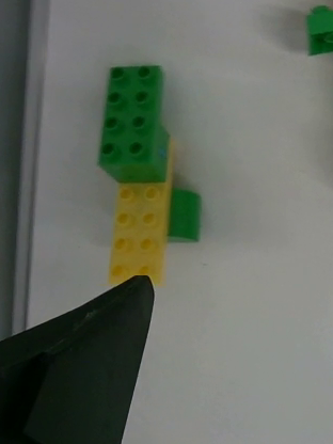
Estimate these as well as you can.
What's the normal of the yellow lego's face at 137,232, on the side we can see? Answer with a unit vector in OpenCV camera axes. x=-0.23, y=-0.29, z=-0.93
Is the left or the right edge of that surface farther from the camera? Left.
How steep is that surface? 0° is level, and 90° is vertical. 32 degrees.
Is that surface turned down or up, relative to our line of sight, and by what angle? 16 degrees up.
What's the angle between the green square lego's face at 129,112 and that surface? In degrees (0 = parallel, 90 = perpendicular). 4 degrees.
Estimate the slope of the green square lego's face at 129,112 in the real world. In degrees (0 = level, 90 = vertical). 29 degrees.
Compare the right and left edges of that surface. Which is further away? Left.
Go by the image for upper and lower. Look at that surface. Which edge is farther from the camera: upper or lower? Upper.
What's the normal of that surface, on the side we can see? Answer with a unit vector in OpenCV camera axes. x=-0.29, y=-0.25, z=-0.92
